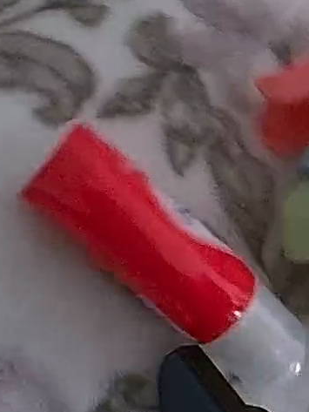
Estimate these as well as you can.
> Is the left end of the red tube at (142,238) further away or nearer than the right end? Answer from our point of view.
Nearer
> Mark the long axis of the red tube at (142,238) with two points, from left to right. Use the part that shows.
(47,153) and (234,325)
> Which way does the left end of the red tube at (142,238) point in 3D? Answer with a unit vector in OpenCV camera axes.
[-0.74, -0.66, -0.15]
